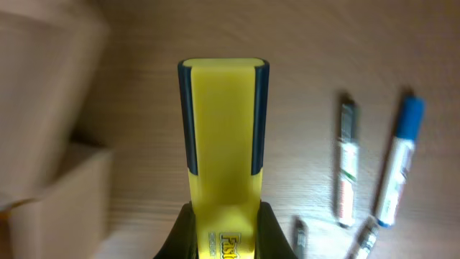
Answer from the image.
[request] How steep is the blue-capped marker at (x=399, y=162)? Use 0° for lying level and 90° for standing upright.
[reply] 1 degree
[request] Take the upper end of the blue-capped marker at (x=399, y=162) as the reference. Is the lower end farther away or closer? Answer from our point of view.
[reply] Farther away
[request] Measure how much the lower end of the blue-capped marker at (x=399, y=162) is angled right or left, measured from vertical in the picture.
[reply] Left by 14 degrees
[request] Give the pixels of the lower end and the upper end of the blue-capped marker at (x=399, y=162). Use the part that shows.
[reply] (x=383, y=226) and (x=415, y=97)
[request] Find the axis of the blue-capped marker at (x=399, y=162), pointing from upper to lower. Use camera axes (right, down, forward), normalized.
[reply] (0.01, 0.95, 0.32)
